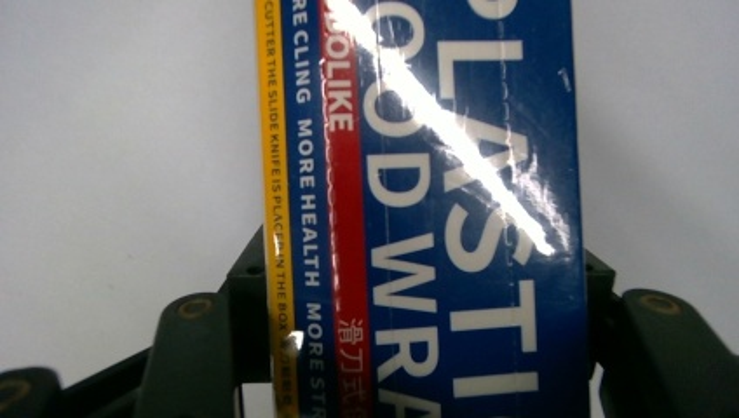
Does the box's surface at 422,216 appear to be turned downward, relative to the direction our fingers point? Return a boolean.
false
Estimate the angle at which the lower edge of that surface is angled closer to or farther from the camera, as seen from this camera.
2 degrees farther from the camera
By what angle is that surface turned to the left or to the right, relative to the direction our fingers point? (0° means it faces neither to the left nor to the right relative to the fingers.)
0 degrees
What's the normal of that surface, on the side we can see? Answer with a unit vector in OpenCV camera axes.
[0.00, 0.02, -1.00]
